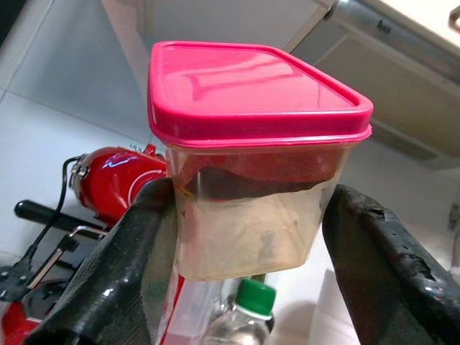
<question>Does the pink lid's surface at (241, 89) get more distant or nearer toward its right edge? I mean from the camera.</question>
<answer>More distant.</answer>
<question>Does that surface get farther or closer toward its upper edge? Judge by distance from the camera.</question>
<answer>Farther.</answer>
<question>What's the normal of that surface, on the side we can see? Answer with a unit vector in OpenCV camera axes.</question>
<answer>x=0.08, y=-0.85, z=-0.52</answer>
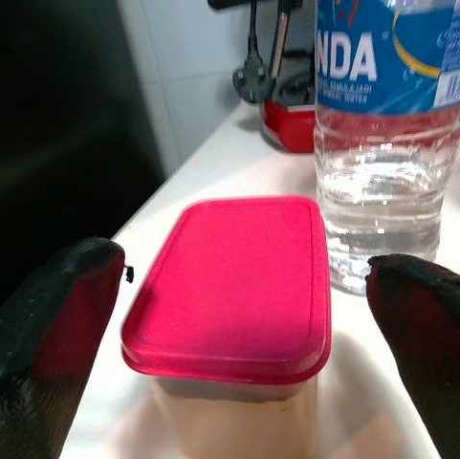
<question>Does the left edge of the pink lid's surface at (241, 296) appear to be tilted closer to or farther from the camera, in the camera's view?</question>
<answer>Farther.</answer>
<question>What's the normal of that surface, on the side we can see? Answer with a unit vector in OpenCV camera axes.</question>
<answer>x=-0.15, y=-0.83, z=-0.54</answer>
